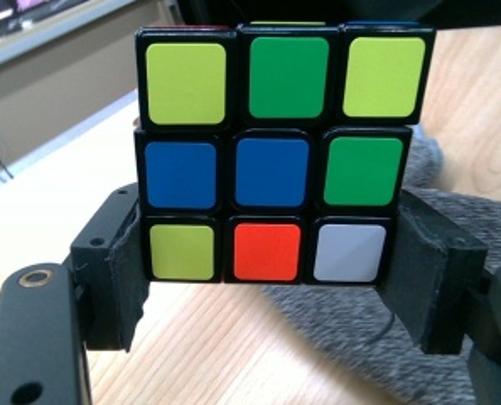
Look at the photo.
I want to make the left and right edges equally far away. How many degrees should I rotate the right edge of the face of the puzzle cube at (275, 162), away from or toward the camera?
Turn it toward the camera by 5 degrees
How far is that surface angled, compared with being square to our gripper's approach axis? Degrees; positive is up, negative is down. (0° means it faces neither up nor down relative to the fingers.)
-3
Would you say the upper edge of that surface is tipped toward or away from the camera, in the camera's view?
Toward the camera
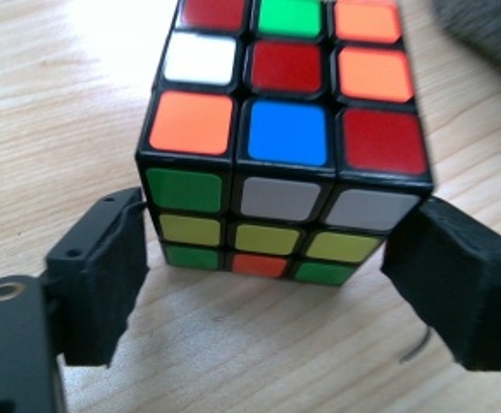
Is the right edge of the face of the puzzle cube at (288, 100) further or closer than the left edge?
Further
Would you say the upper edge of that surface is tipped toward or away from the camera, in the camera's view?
Away from the camera
